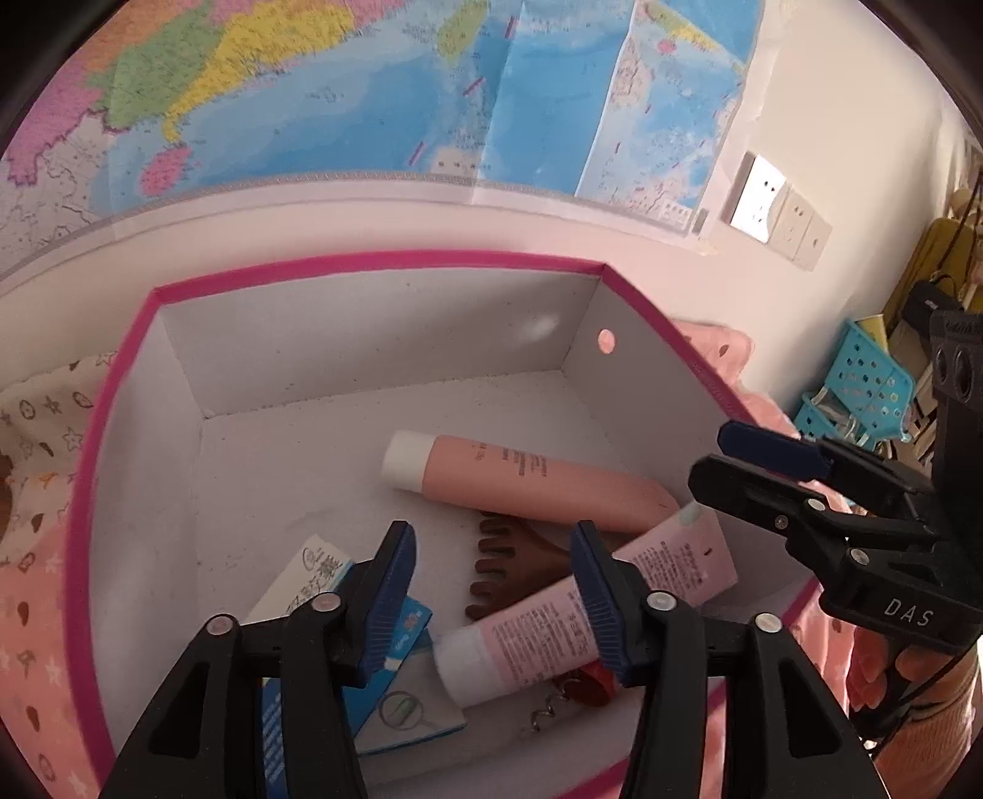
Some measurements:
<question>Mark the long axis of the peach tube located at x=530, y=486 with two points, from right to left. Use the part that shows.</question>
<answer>x=677, y=513 and x=384, y=455</answer>
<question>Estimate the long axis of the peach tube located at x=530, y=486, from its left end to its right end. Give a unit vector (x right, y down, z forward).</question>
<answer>x=0.98, y=0.20, z=-0.02</answer>
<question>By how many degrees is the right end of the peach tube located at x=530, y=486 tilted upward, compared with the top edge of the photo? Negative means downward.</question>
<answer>-11</answer>
